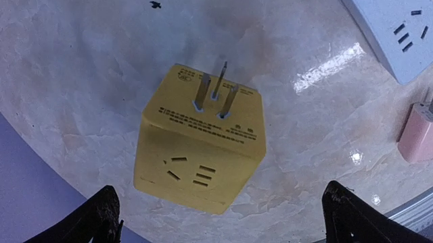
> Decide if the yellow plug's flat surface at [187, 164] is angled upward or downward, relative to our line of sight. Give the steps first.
Normal (right, down, forward): x=-0.10, y=0.60, z=-0.80
Result: downward
